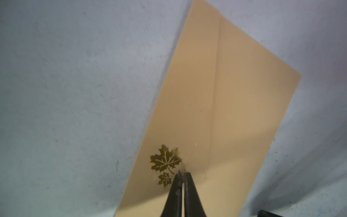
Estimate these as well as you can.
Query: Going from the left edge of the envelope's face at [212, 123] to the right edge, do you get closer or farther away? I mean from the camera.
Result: farther away
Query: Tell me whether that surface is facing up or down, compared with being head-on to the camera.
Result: down
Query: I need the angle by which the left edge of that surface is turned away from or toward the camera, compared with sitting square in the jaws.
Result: 13 degrees toward
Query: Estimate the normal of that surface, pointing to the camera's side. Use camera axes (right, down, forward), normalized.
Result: x=0.20, y=0.18, z=-0.96
